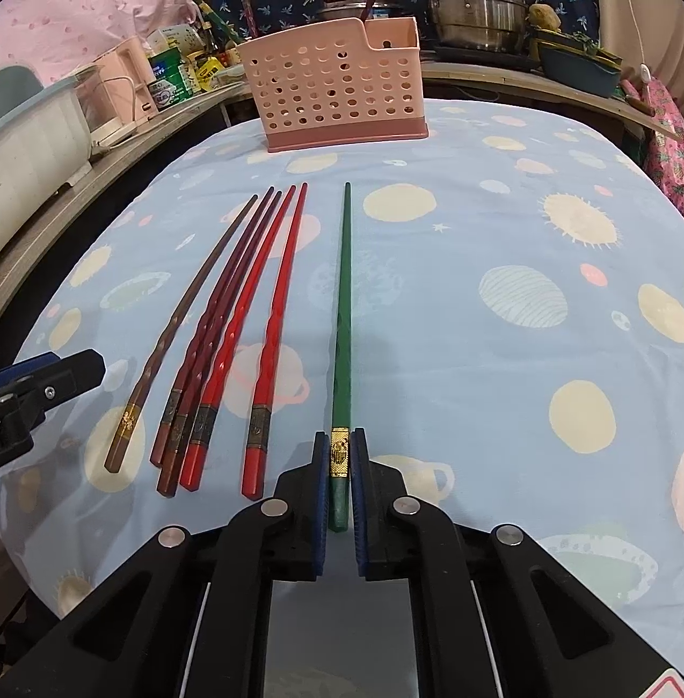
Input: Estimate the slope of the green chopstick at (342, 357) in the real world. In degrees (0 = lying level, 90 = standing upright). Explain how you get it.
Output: Ends: lower (337, 531); upper (347, 182)
Axis, upper to lower (right, down, forward): (-0.02, 0.80, -0.60)
Up: (-0.17, -0.57, -0.81)
Result: 2 deg.
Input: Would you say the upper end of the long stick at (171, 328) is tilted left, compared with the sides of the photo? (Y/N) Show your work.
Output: Ends: upper (256, 195); lower (109, 472)
Result: N
